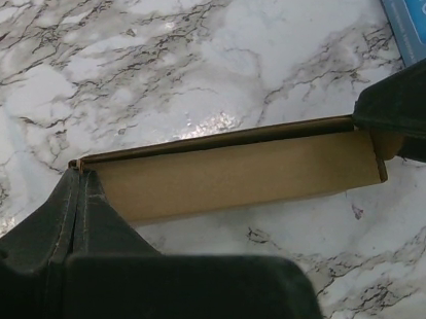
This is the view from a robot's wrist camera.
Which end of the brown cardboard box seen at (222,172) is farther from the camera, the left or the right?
Right.
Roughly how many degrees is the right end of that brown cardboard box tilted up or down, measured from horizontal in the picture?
8° up.
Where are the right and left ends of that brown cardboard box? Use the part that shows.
(404,145) and (74,194)
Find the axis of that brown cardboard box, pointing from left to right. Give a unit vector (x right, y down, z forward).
[0.93, -0.15, 0.35]
